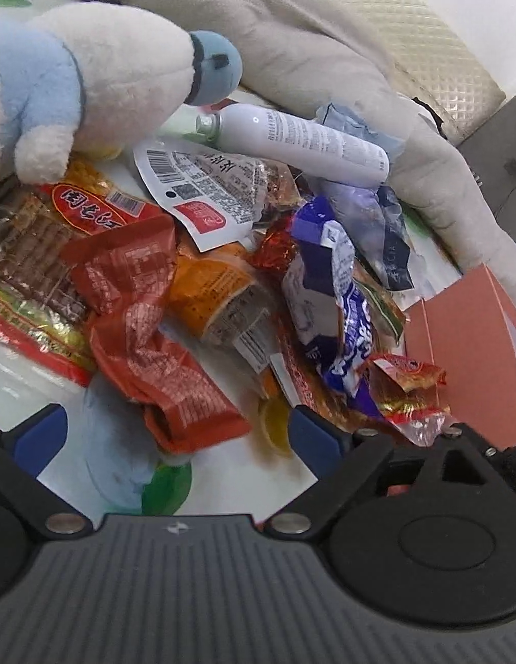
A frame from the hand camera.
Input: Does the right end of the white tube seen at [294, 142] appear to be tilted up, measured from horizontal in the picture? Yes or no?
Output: no
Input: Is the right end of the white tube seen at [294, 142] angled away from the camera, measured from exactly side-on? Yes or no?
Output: yes
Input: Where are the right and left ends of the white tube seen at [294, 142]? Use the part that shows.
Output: [387, 176] and [197, 117]
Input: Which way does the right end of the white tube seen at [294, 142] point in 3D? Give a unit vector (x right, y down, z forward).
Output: (0.84, 0.00, 0.54)
